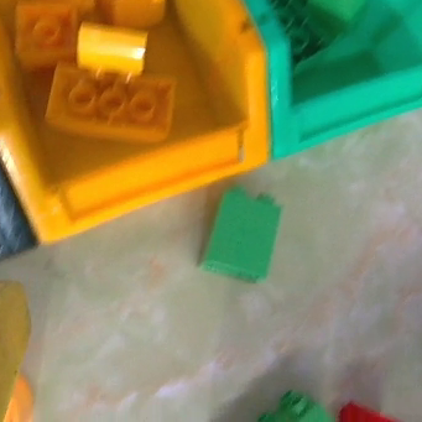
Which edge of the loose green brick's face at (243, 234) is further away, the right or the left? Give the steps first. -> Normal (right, down, forward): [0.15, -0.17, -0.97]
Result: the right edge
